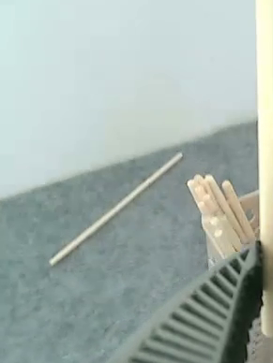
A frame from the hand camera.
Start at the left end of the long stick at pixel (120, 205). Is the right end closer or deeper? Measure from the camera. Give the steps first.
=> Ends: right (182, 153); left (50, 264)
Axis, left to right (right, down, forward): x=0.67, y=-0.59, z=0.46
Result: Deeper
